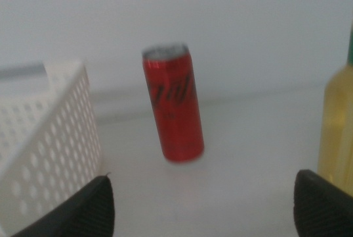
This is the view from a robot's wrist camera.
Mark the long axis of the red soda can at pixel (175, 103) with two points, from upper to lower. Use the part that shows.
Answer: (166, 44) and (184, 161)
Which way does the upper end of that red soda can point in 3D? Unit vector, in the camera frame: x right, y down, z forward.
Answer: (-0.13, -0.83, -0.54)
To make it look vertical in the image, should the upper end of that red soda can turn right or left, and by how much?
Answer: turn it right by 9°
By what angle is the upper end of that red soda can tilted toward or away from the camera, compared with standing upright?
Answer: toward the camera by 6°
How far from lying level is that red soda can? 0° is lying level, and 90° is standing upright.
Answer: 84°
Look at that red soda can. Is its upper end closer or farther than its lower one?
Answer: closer
